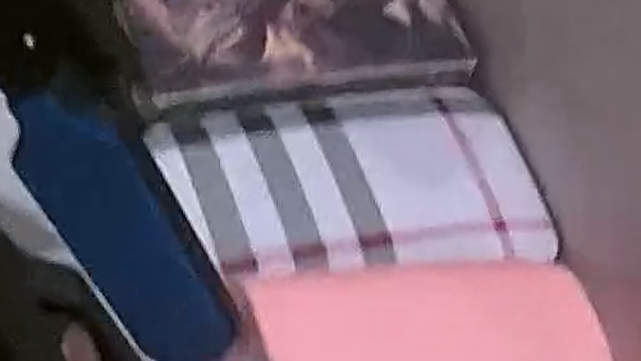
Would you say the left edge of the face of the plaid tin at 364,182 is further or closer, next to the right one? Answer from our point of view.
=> Closer.
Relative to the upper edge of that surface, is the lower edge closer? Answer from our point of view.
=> Yes.
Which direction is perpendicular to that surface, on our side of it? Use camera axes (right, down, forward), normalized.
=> (0.18, -0.57, -0.80)
